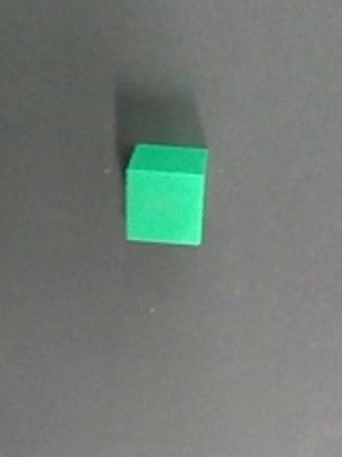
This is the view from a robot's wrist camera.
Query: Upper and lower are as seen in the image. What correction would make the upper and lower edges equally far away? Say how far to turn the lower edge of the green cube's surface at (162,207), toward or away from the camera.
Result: Turn it toward the camera by 19°
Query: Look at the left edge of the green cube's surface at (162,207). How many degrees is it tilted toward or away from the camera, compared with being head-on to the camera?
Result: Away by 8°
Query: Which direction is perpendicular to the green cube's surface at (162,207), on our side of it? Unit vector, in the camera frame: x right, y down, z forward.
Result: (-0.13, 0.34, -0.93)
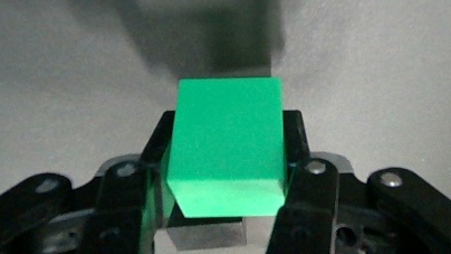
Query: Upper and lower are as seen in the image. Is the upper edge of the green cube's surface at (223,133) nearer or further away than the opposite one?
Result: Further away
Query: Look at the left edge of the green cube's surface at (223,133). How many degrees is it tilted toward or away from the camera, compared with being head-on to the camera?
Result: Away by 5°
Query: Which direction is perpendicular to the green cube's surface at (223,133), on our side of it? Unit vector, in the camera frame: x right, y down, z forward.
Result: (-0.08, -0.44, -0.89)
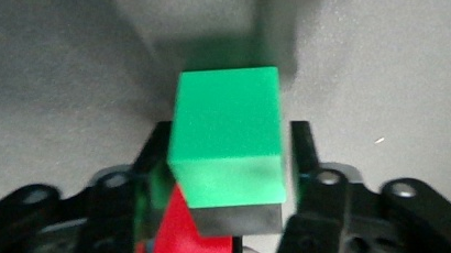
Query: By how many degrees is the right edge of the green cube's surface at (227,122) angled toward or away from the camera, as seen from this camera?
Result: Toward by 7°
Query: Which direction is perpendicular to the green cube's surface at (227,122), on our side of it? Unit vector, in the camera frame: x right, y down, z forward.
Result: (-0.10, -0.59, -0.80)
